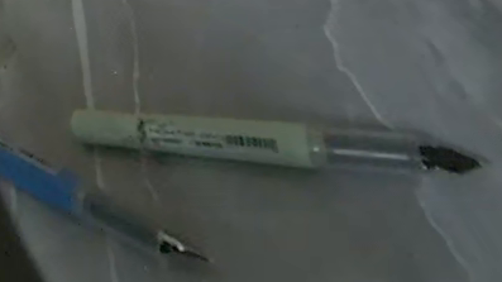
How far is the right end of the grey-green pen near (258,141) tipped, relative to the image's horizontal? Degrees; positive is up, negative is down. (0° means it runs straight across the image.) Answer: -4
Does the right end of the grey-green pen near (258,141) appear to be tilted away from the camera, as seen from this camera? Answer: No.
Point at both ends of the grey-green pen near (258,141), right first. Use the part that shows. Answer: (478,157) and (72,128)
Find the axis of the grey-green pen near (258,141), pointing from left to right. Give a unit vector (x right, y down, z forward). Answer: [0.97, -0.06, -0.23]
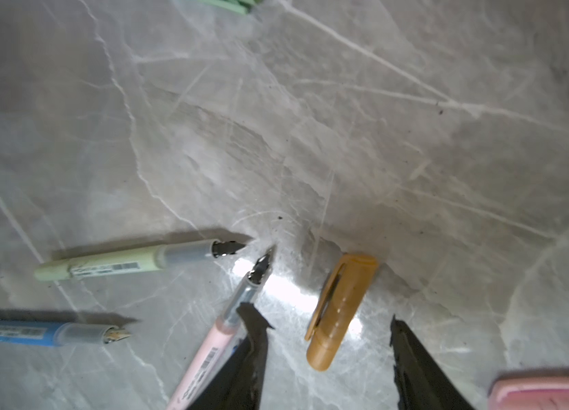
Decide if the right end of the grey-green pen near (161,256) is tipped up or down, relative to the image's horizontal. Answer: Up.
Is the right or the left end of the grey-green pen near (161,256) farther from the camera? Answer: The left end.
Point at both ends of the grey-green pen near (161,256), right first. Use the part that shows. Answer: (245,243) and (34,276)
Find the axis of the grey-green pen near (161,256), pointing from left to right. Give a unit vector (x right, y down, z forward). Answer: [0.95, -0.15, -0.28]
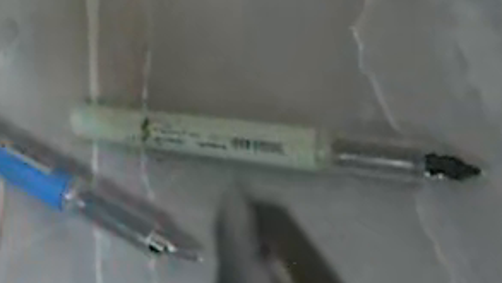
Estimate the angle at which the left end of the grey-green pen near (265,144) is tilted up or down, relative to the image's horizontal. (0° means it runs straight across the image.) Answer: Up by 7°.
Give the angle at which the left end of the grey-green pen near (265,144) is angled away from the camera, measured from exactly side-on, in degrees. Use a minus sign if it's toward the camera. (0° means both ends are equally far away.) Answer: 13
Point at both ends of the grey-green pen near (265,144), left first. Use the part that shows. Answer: (70,120) and (480,170)
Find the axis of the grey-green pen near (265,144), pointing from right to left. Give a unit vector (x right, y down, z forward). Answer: [-0.97, -0.05, 0.24]
